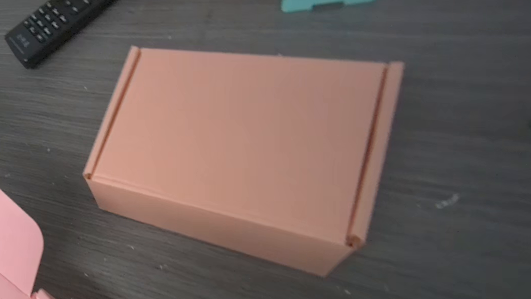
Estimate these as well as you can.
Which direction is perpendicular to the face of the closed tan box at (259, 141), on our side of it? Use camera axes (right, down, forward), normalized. x=0.12, y=-0.52, z=-0.85
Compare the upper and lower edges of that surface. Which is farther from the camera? the upper edge
